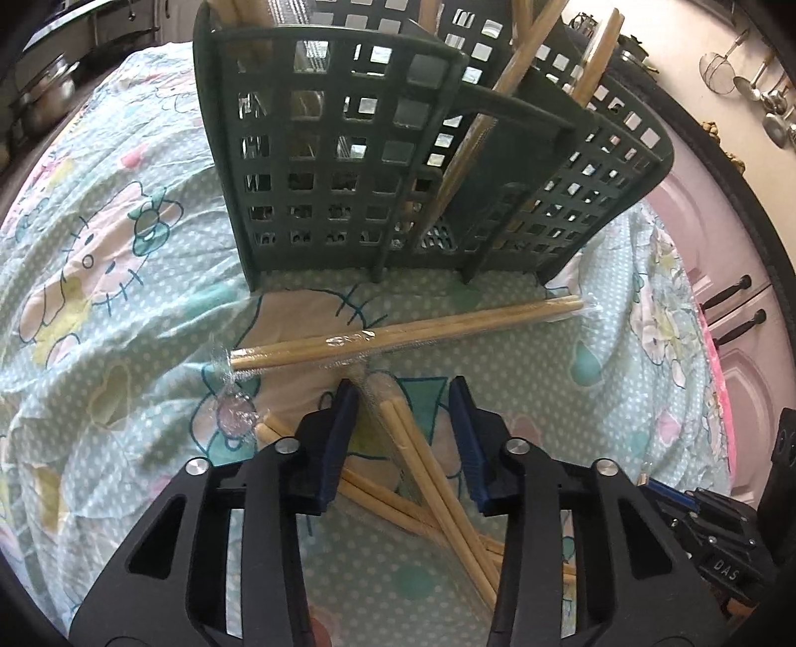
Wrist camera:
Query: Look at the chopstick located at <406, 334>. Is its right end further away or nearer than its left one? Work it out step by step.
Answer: Ends: right <582, 302>; left <229, 363>
Axis, left to right (right, down, forward): x=0.93, y=-0.15, z=0.33
Result: Further away
